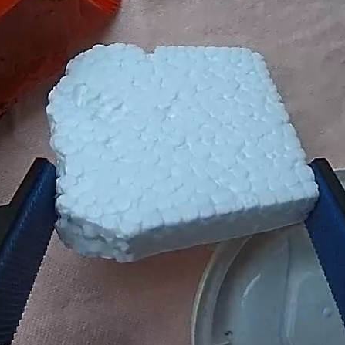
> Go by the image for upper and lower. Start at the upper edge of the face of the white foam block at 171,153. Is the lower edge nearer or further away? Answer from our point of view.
Nearer
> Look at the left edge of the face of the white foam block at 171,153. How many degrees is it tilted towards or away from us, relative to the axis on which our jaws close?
Towards us by 5°
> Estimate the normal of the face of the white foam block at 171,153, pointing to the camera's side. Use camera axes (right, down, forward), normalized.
[0.09, -0.60, -0.80]
